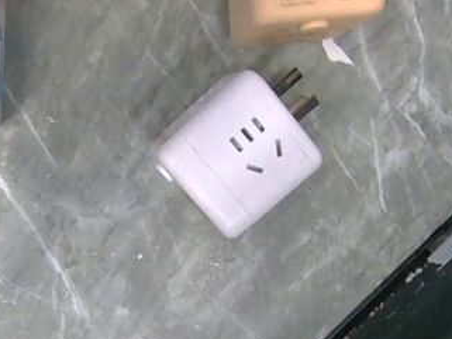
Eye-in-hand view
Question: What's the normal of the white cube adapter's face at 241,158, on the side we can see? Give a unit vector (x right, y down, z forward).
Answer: x=0.21, y=0.08, z=-0.97

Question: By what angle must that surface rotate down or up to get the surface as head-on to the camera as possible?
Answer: Turn it 4° up.

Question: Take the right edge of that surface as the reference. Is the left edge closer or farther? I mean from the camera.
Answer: Closer.

